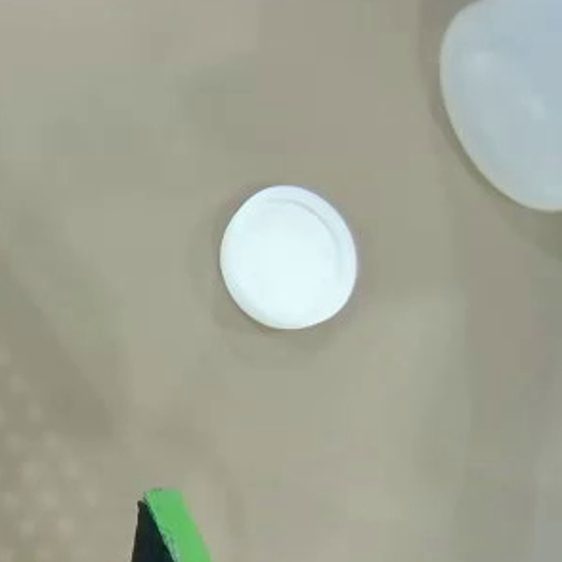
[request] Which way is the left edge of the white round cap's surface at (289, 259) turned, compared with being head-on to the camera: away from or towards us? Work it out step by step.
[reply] Normal (right, down, forward): [0.40, -0.18, -0.90]
Result: Towards.
